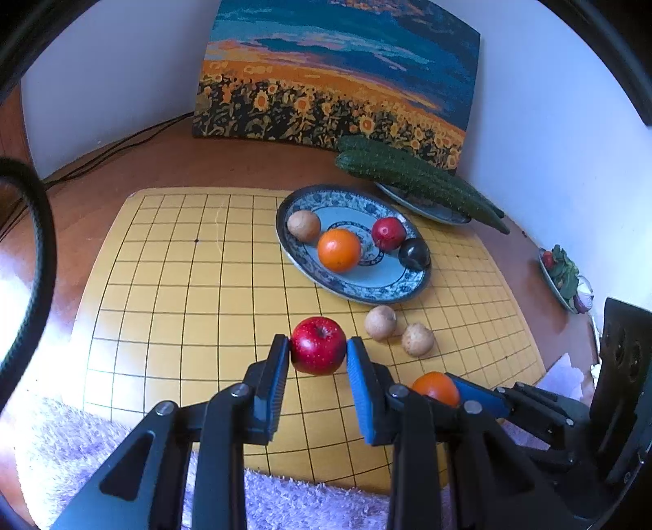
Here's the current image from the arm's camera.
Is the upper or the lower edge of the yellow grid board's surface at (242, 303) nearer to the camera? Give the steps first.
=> Normal (right, down, forward): (0.27, -0.63, -0.72)
Result: Lower
